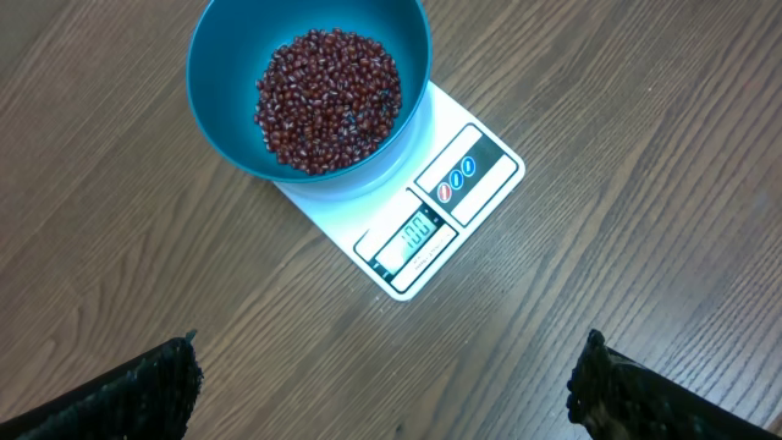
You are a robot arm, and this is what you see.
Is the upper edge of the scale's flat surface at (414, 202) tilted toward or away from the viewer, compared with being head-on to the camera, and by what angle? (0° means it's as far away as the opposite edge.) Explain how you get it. Normal (right, down, forward): (-0.06, -0.08, -0.99)
Result: away by 7°
